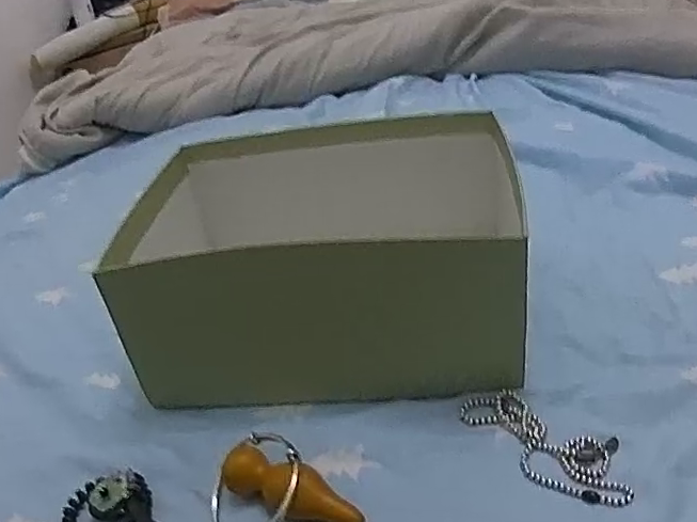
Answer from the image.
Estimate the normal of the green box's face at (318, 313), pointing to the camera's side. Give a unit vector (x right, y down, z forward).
[-0.11, 0.50, -0.86]
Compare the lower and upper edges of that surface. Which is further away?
The lower edge
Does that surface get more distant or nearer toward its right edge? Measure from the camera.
Nearer
